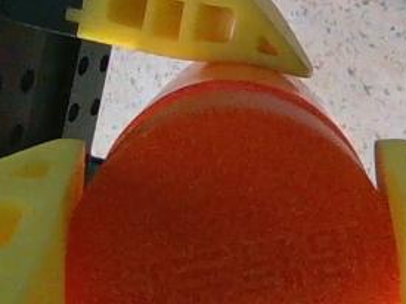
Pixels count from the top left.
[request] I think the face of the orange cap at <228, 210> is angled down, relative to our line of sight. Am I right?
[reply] Yes
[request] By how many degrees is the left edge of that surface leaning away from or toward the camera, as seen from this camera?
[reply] 0°
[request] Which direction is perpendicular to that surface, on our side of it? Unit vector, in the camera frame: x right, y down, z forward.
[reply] [-0.04, 0.16, -0.99]
